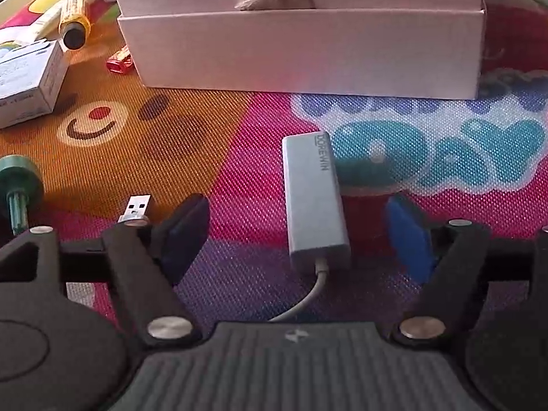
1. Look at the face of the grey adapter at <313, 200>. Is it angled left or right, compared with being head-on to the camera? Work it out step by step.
Normal (right, down, forward): (-0.18, -0.62, -0.77)
Result: left
